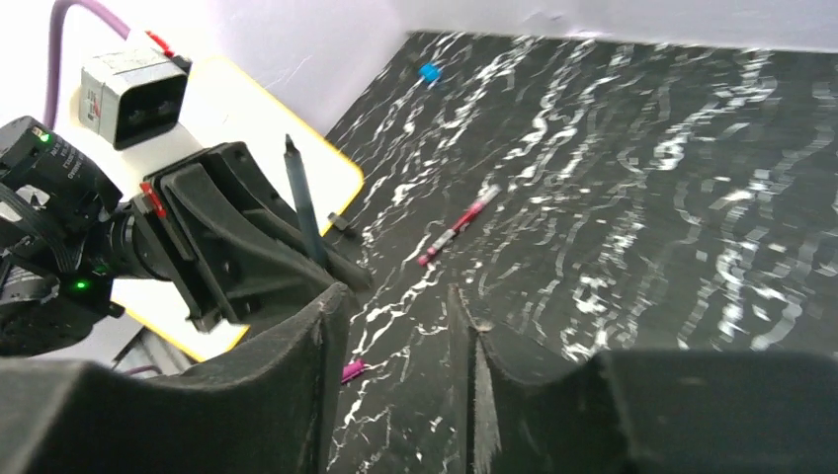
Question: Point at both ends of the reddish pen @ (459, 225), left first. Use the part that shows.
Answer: (420, 263) and (498, 186)

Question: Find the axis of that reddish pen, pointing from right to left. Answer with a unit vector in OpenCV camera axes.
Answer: (-0.71, 0.69, -0.11)

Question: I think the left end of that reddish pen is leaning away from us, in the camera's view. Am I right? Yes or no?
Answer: no

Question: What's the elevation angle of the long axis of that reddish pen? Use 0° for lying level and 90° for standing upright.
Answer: 1 degree

